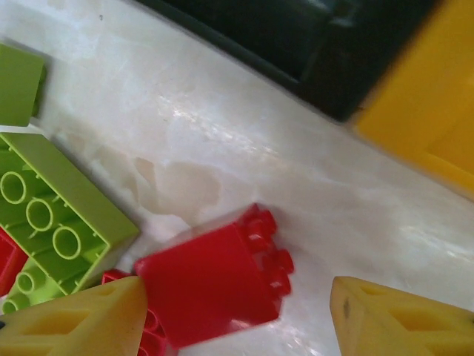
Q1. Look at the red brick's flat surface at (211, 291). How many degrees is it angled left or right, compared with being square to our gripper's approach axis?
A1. Left by 17 degrees

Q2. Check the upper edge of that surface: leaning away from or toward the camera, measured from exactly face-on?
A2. Toward

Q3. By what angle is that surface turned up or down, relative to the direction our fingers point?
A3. Up by 15 degrees

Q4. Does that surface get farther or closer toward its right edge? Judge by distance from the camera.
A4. Closer

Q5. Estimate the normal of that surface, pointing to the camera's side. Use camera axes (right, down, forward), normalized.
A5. x=-0.29, y=0.17, z=-0.94

